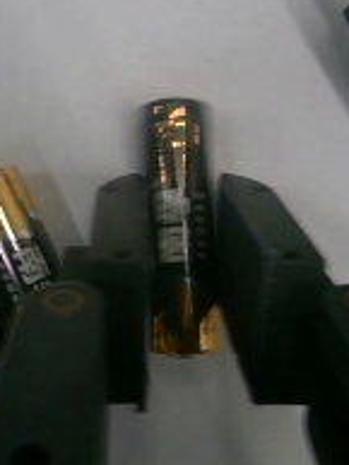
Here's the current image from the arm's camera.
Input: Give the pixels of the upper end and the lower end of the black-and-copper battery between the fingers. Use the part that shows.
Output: x=173, y=99 and x=189, y=355
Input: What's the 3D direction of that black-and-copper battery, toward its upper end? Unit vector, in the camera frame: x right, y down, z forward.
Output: x=-0.06, y=-1.00, z=0.01
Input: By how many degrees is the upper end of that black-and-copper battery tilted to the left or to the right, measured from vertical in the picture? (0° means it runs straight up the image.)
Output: to the left by 4 degrees
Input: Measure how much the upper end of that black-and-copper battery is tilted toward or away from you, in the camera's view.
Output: away from me by 1 degree
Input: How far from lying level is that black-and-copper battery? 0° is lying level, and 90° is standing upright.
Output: 2 degrees
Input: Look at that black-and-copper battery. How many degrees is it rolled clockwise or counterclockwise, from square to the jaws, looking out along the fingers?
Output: counterclockwise by 4 degrees
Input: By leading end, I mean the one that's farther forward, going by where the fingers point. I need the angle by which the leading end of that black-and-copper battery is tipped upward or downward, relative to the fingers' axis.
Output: upward by 68 degrees
